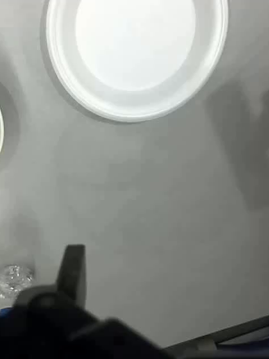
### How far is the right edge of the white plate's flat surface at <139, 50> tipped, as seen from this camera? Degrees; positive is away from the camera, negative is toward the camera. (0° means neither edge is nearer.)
15

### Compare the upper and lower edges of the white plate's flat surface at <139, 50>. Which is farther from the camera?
Lower

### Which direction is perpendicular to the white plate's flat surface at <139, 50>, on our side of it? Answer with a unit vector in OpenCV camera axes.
x=0.24, y=0.45, z=-0.86

